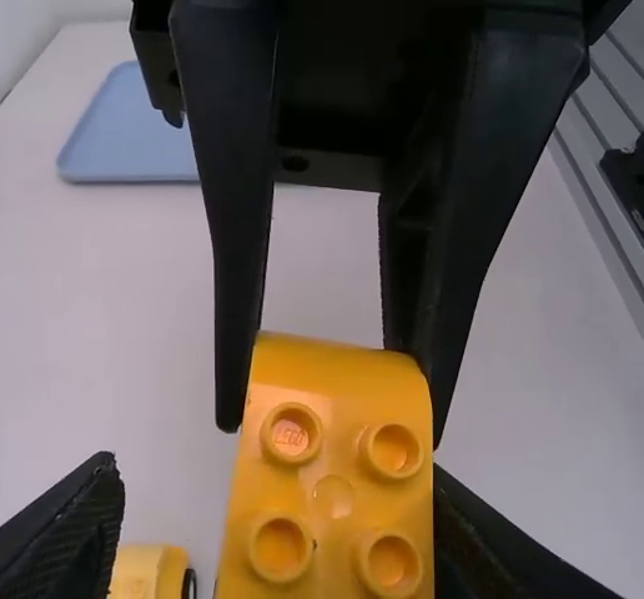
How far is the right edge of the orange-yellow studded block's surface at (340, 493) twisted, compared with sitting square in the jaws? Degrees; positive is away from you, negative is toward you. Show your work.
Normal (right, down, forward): x=0.19, y=-0.41, z=-0.89
Line between the fingertips: x=0.99, y=-0.01, z=0.13
Result: 4
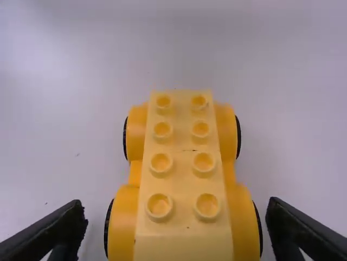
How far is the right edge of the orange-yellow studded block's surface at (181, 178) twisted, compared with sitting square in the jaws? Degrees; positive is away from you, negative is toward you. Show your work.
Normal (right, down, forward): x=-0.03, y=-0.61, z=-0.79
Line between the fingertips: x=1.00, y=-0.01, z=-0.01
Result: -1
